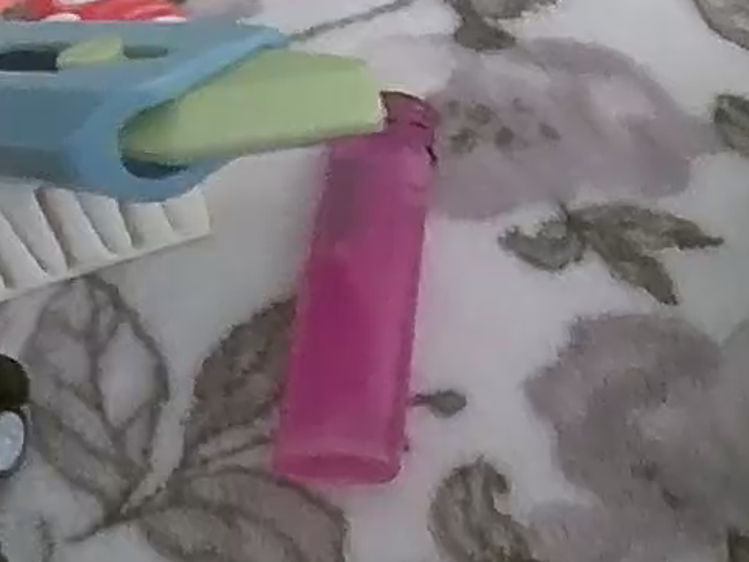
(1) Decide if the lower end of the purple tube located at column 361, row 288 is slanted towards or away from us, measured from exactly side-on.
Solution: towards us
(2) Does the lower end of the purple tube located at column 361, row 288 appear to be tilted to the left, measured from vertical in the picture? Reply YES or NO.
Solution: YES
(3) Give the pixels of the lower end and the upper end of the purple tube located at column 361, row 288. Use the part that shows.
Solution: column 329, row 486 and column 394, row 92
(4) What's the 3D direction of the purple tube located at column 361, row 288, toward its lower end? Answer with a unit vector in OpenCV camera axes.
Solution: (-0.12, 0.80, -0.58)
